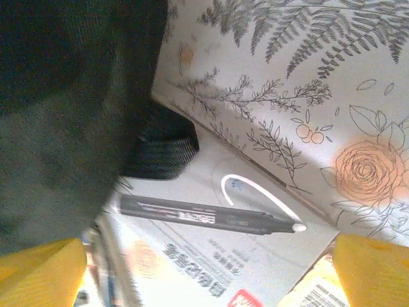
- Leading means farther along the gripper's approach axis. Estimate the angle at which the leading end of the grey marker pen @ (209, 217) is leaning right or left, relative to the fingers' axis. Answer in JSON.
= {"direction": "left", "degrees": 74}
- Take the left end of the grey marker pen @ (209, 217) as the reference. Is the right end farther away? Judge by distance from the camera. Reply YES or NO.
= NO
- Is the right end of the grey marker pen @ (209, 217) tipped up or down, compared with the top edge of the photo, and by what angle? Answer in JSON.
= {"direction": "down", "degrees": 8}
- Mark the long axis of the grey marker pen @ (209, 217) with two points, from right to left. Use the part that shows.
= (305, 230) and (115, 203)
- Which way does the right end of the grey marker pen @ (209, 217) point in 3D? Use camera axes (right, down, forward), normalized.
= x=0.96, y=0.07, z=-0.26
